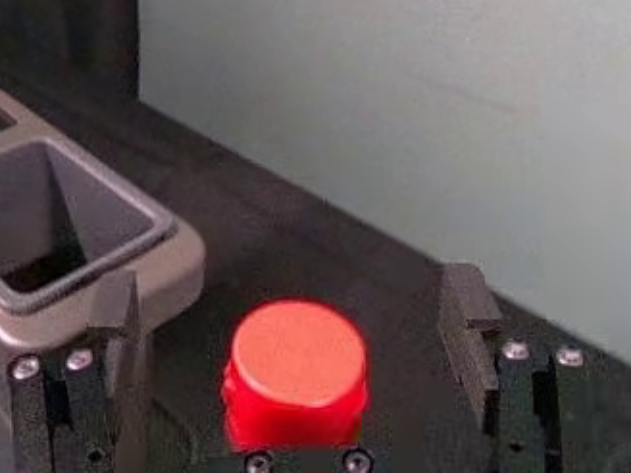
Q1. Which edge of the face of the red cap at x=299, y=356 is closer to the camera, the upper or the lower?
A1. the lower edge

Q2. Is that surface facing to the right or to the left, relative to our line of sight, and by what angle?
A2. 7° to the right

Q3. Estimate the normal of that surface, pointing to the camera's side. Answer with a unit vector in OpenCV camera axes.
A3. x=0.11, y=-0.72, z=-0.68

